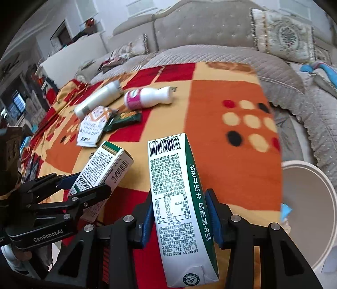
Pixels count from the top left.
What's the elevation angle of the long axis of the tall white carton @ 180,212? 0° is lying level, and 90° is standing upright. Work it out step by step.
Ends: upper 166,136; lower 196,286
Axis, lower to upper (right, down, forward): [-0.14, -0.79, 0.60]
Up: [-0.26, -0.62, -0.74]
Result: 5°
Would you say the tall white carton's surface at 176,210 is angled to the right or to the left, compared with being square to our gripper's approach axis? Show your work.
Normal (right, down, forward): [-0.27, -0.55, -0.79]
Fingers: [0.07, -0.16, 0.98]
Result: Left
